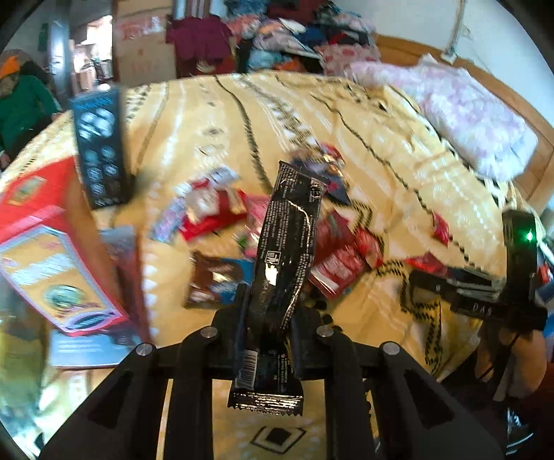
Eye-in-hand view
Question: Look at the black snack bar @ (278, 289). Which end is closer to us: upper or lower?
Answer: the lower end

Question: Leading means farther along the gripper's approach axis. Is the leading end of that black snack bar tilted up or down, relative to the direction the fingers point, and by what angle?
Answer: 54° up

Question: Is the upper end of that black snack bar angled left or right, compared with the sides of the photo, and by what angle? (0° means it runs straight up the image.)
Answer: 9° right

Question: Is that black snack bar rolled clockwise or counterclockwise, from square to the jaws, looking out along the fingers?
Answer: clockwise

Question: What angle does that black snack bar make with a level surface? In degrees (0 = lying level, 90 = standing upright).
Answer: 19°

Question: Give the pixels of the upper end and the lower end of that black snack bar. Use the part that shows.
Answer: (297, 163) and (256, 412)

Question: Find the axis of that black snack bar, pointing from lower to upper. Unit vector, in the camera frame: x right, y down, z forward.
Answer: x=0.15, y=-0.91, z=0.38

